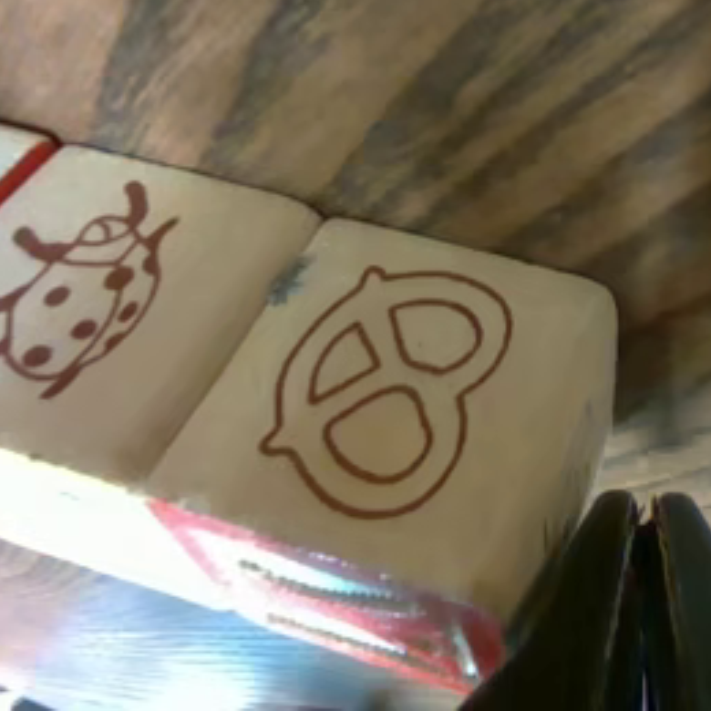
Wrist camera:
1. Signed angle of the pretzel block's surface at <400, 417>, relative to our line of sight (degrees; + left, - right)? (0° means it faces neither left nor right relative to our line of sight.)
9
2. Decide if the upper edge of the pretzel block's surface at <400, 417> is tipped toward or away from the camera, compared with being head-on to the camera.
Away.
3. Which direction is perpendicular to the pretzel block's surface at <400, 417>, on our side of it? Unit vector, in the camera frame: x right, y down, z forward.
(-0.18, -0.50, -0.85)
